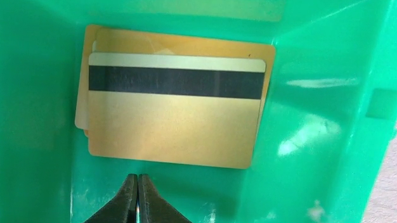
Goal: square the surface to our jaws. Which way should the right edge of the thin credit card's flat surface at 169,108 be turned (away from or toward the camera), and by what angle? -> Turn it 8° away from the camera
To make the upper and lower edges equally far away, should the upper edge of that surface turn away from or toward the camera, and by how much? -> Turn it 5° away from the camera
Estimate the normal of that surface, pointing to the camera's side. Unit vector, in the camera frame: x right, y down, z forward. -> [0.06, 0.10, -0.99]
